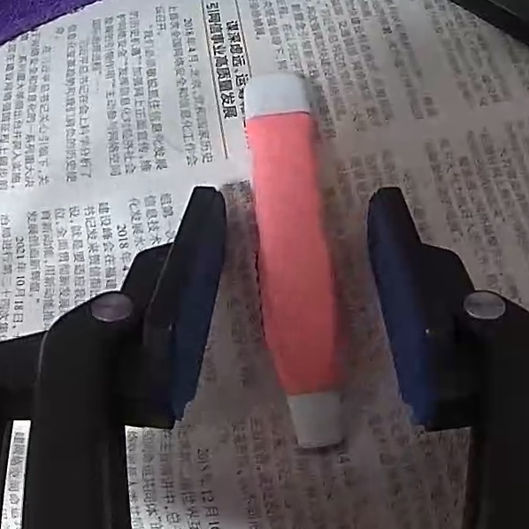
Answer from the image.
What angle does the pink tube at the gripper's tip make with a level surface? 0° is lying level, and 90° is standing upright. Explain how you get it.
Ends: upper <270, 73>; lower <319, 449>
Axis, lower to upper (right, down, forward): (-0.10, -0.97, 0.21)
Up: (-0.03, -0.21, -0.98)
Result: 0°
